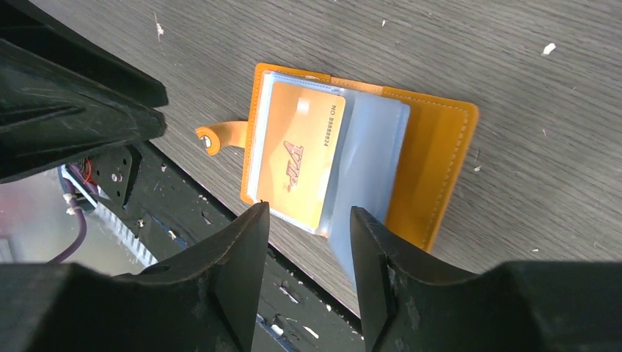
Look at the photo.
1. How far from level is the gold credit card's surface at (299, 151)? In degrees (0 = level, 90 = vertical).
3°
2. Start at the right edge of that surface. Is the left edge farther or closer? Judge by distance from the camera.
Farther
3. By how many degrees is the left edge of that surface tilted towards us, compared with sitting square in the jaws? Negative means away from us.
-33
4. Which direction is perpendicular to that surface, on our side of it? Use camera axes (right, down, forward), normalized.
[-0.55, 0.16, -0.82]
